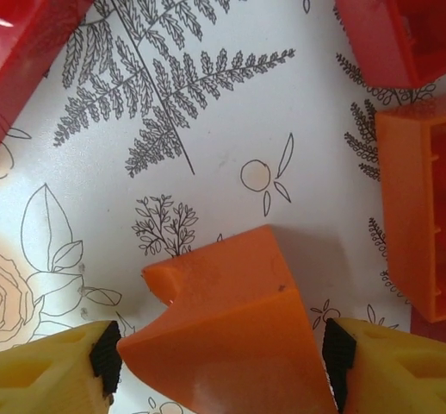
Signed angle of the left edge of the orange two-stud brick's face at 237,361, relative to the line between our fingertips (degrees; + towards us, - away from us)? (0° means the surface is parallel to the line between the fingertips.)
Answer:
-2
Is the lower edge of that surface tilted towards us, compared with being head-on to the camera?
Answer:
No.
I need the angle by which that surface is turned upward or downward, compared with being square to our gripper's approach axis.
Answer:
Upward by 2 degrees.
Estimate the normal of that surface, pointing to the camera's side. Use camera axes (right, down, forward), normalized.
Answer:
(-0.02, 0.39, -0.92)
